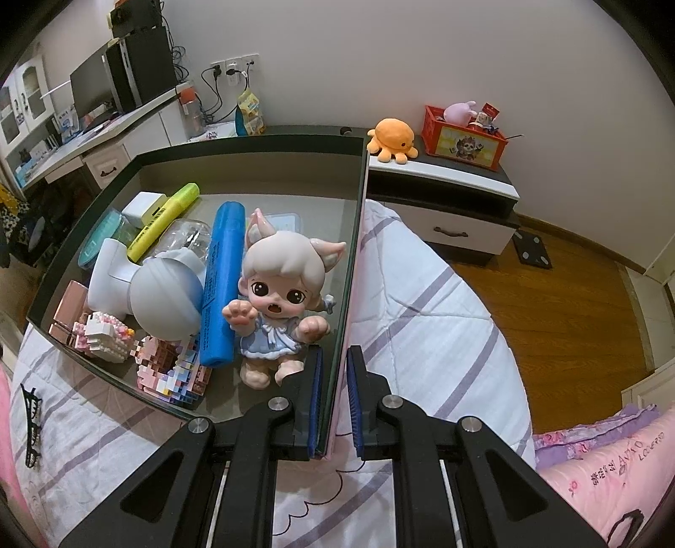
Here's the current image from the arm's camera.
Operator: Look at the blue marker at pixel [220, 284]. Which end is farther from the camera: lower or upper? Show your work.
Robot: Ends: lower [212, 367]; upper [235, 201]
Axis, upper to lower (right, down, forward): [0.08, 0.86, -0.50]
Result: Upper
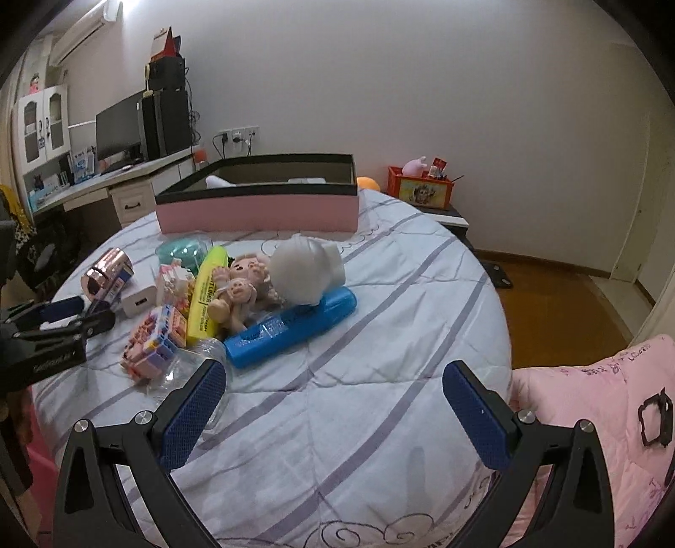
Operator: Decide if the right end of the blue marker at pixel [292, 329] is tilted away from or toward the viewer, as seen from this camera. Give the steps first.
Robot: Ends: right [357, 299]; left [226, 358]
Axis, left to right (right, down, forward): [0.82, -0.33, 0.46]
Result: Away
